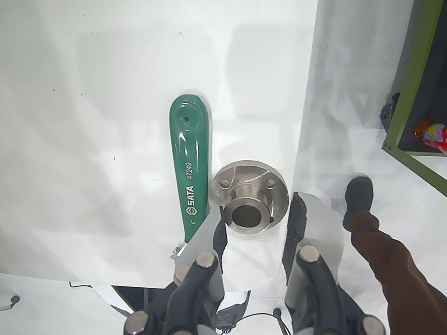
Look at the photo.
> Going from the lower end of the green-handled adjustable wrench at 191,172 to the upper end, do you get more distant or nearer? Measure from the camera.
Nearer.
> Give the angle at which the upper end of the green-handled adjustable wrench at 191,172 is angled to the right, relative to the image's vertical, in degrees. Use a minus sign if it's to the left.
-3
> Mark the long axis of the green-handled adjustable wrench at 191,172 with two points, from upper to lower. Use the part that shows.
188,94 and 195,242
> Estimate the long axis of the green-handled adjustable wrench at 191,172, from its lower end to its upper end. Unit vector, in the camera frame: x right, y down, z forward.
x=0.06, y=-0.91, z=-0.41
